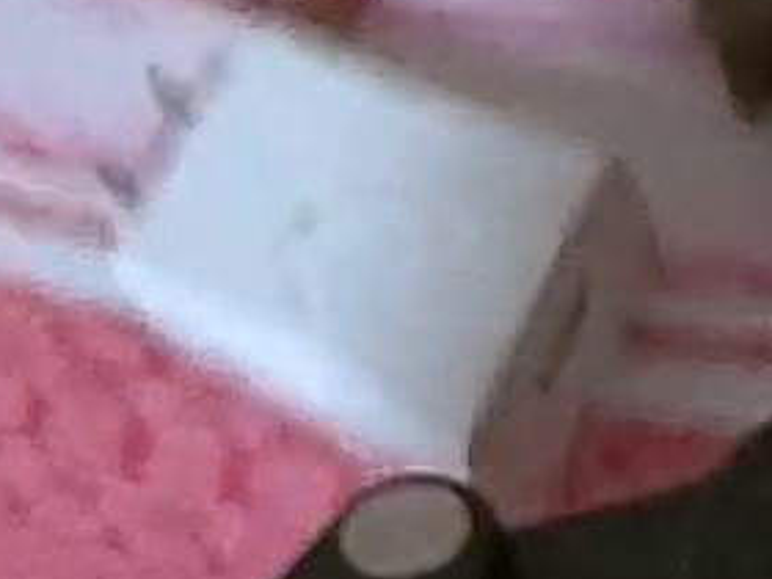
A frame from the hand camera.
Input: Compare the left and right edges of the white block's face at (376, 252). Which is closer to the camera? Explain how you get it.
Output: Normal (right, down, forward): x=-0.35, y=-0.42, z=-0.84
Result: right
